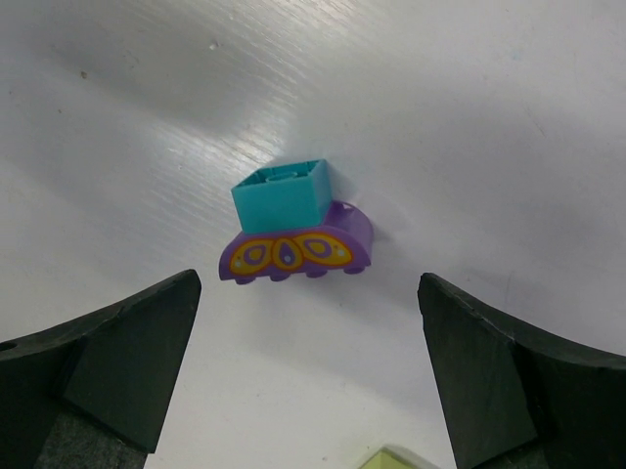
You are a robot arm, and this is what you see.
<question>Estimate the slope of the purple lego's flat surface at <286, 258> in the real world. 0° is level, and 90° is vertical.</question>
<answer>4°</answer>
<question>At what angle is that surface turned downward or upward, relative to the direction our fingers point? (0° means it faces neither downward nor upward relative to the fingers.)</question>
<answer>Up by 26°</answer>
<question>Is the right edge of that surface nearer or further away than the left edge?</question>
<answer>Nearer</answer>
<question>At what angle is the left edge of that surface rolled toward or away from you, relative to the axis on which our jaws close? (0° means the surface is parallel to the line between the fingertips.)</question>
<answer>Away by 6°</answer>
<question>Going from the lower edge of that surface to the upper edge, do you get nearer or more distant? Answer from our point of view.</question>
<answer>Nearer</answer>
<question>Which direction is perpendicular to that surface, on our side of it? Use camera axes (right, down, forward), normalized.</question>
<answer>(-0.13, 0.42, -0.90)</answer>
